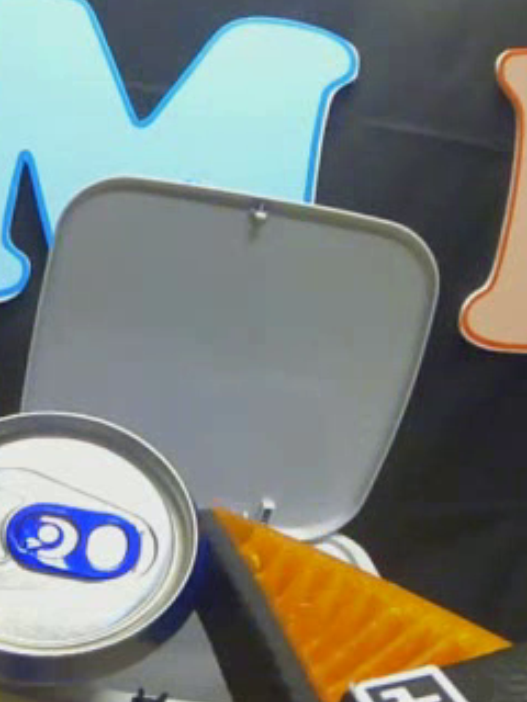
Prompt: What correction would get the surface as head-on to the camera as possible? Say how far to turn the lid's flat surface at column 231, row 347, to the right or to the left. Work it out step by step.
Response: Normal (right, down, forward): x=0.07, y=0.31, z=-0.95
Result: turn it 1° to the left

